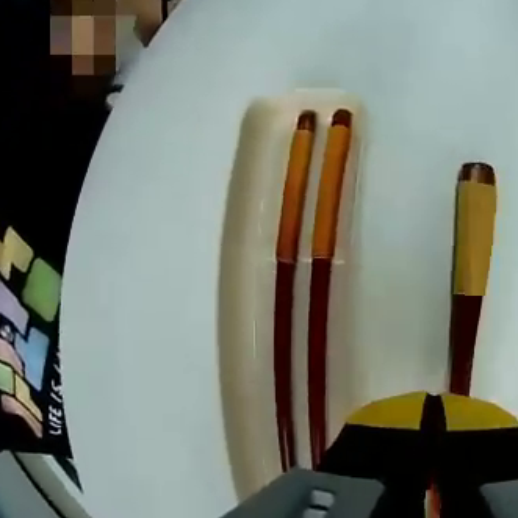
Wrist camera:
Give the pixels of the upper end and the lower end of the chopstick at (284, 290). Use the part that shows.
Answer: (309, 111) and (290, 470)
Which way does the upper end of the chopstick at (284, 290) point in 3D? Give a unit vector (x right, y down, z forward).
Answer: [0.09, -1.00, 0.02]
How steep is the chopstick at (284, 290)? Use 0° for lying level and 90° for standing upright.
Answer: 1°
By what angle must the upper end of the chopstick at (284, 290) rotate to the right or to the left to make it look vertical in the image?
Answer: turn it left by 3°
